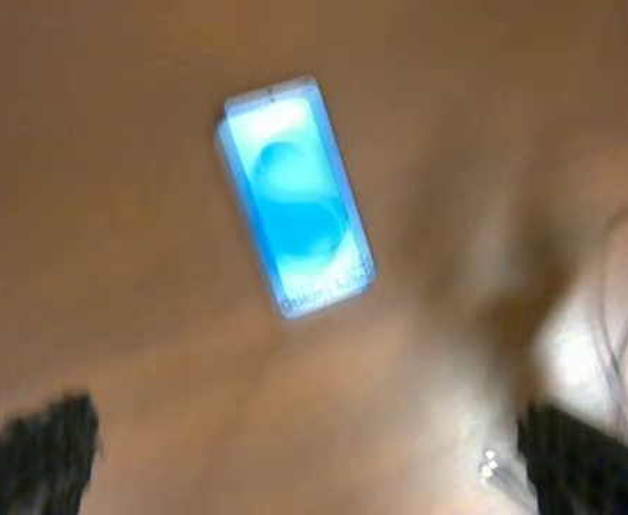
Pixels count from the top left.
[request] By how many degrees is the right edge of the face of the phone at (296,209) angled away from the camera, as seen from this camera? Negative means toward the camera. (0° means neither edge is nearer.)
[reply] 10
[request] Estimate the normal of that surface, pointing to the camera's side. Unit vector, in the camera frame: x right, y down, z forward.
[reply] x=0.21, y=0.06, z=-0.98
